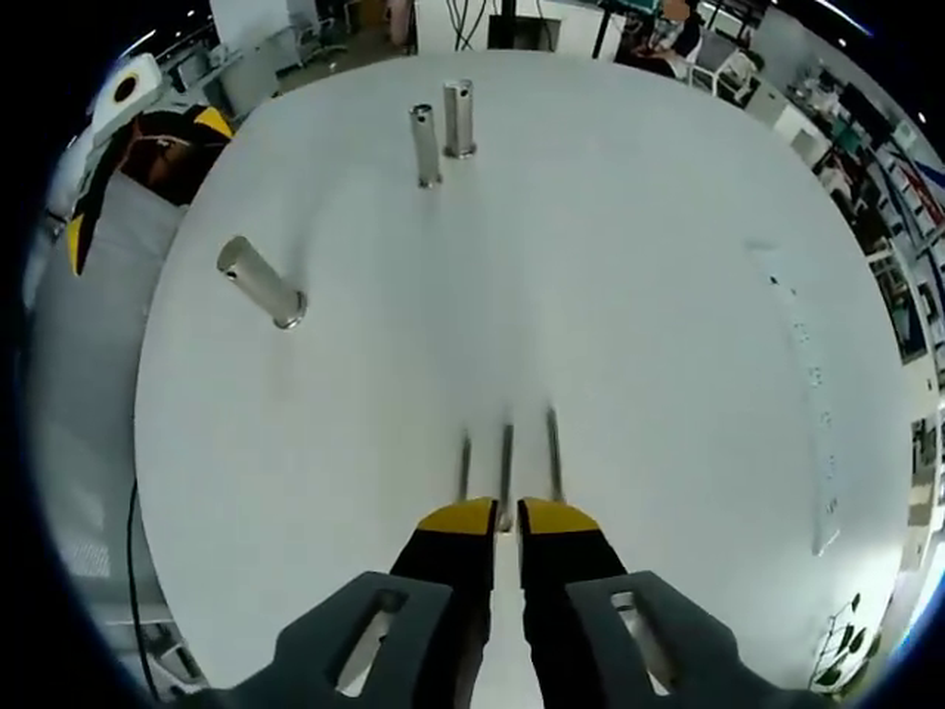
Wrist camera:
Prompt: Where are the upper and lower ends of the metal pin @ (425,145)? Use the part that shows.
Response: (420,104) and (431,186)

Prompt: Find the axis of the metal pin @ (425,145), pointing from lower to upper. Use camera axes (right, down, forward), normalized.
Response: [0.01, -0.18, -0.98]

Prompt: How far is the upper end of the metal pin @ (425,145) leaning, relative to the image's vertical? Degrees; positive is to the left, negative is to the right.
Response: 7

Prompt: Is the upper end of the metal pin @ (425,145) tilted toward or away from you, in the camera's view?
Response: Toward

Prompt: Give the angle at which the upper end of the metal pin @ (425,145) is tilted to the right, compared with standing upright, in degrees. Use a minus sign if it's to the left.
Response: 0

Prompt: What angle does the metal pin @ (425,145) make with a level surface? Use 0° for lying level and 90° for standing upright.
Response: 81 deg

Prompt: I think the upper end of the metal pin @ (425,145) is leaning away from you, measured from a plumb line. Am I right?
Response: No

